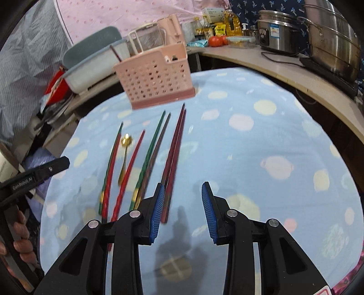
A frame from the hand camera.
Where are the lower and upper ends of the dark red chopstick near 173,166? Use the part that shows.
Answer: 163,223 and 185,109
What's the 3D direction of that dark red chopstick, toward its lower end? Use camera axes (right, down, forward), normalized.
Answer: (-0.13, 0.73, -0.67)
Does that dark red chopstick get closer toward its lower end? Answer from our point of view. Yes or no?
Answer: Yes.
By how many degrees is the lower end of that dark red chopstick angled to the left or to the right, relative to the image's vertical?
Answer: 11 degrees to the left.
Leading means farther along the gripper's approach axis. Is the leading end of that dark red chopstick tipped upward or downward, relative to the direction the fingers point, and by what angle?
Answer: 34 degrees upward.
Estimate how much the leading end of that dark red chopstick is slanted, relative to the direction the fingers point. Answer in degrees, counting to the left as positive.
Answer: -8
